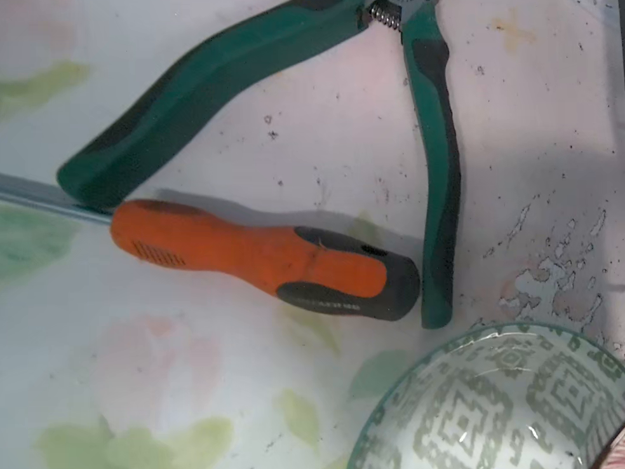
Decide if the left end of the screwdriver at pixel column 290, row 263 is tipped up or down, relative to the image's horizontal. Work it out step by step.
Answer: Ends: left column 111, row 219; right column 418, row 295
Result: Up.
